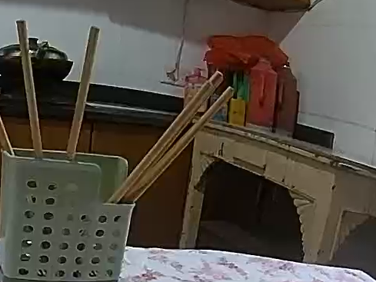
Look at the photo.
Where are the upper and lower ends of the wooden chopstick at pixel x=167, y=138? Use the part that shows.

x=220, y=73 and x=112, y=203

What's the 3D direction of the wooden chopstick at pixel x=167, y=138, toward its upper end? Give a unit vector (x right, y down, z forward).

(0.65, -0.74, -0.19)

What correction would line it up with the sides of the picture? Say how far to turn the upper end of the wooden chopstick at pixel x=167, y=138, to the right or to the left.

turn it 40° left

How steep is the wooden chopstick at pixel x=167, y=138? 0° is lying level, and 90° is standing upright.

58°

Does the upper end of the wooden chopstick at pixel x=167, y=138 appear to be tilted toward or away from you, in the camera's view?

toward

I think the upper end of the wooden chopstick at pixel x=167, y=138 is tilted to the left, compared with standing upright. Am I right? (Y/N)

N

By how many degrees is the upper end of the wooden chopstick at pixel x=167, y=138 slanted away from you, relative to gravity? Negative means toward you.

-11

